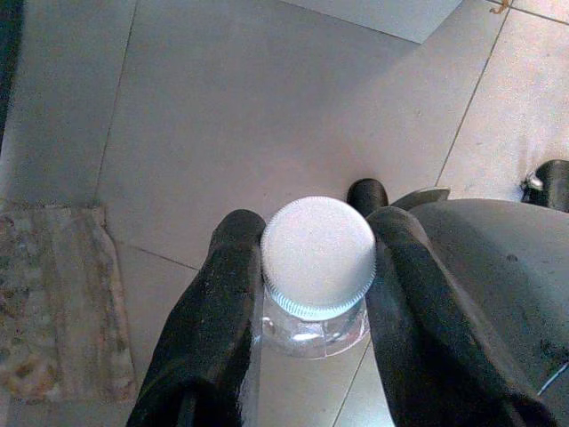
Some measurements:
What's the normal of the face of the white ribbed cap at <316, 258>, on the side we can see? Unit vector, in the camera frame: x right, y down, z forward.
(0.00, -0.27, -0.96)
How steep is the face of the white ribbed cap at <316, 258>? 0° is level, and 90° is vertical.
24°
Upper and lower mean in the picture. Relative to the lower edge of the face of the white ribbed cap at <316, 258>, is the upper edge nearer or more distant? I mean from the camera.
more distant
